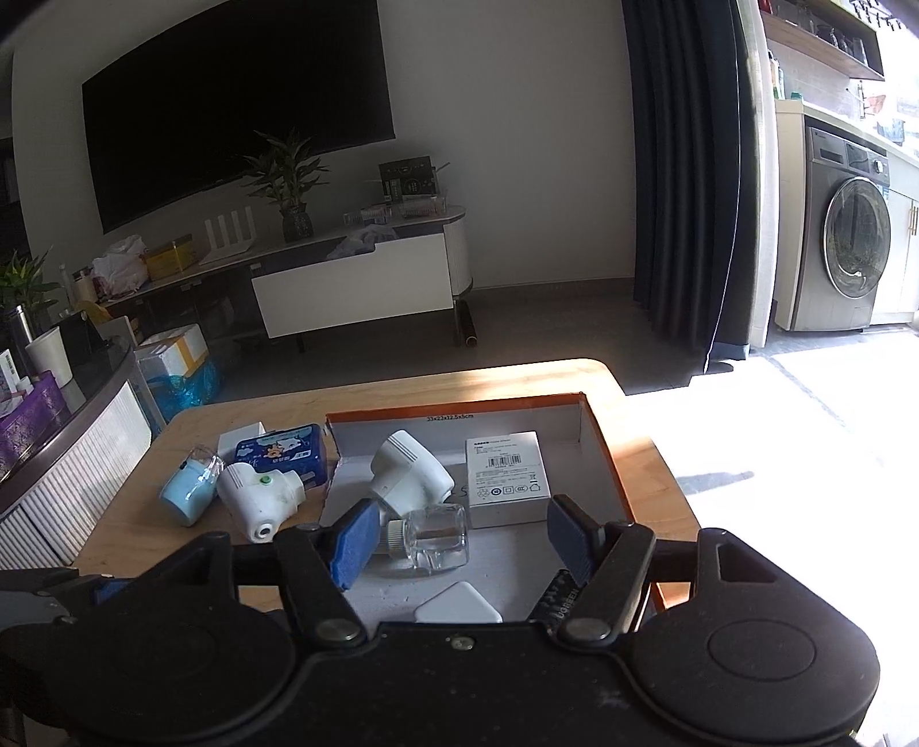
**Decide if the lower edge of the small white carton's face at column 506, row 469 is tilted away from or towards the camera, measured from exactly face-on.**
Towards

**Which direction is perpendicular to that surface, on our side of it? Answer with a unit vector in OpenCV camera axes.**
x=-0.13, y=-0.86, z=-0.49

